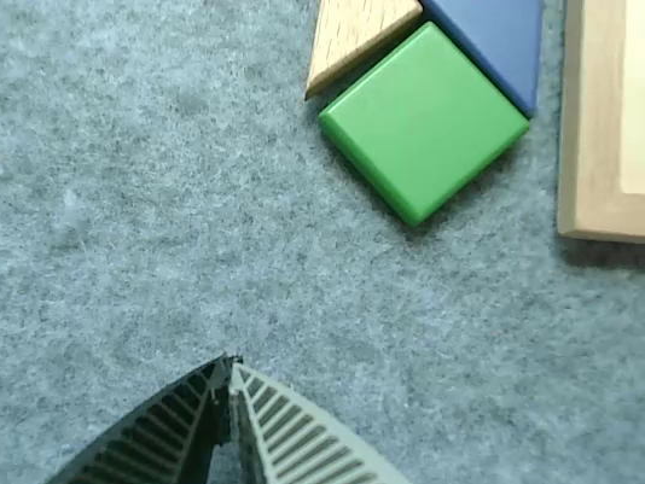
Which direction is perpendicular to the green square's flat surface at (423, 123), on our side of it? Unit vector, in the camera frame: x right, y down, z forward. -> x=0.06, y=-0.18, z=-0.98
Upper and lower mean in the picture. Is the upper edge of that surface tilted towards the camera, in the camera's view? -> No.
